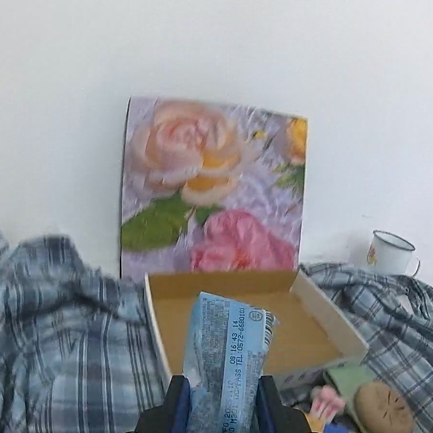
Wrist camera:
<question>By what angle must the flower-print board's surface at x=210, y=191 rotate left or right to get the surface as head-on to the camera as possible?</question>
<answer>Turn it left by 12 degrees</answer>
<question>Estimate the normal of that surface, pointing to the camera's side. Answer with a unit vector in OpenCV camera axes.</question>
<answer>x=0.23, y=0.00, z=-0.97</answer>
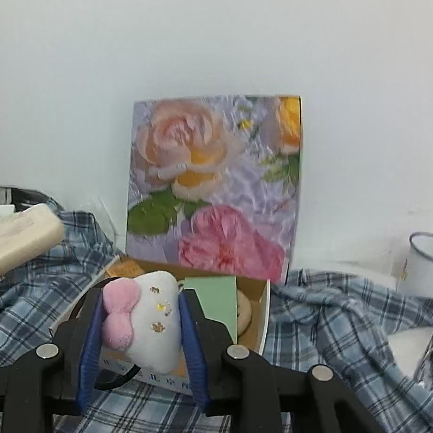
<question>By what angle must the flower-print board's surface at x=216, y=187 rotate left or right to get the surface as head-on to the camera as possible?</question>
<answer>Turn it right by 17 degrees</answer>
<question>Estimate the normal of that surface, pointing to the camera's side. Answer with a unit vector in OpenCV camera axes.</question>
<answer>x=-0.29, y=0.07, z=-0.95</answer>
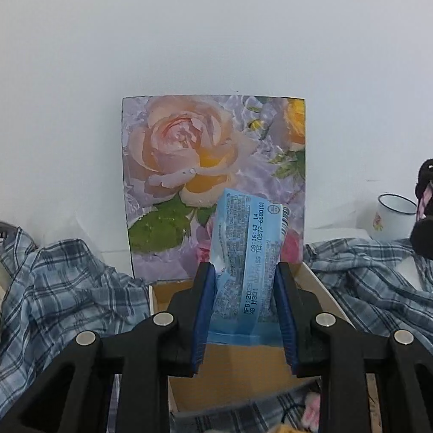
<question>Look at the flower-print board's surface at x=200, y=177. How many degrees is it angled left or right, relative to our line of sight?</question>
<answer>Right by 3 degrees</answer>
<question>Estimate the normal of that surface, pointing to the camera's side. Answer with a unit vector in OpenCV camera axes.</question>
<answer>x=0.12, y=0.20, z=-0.97</answer>
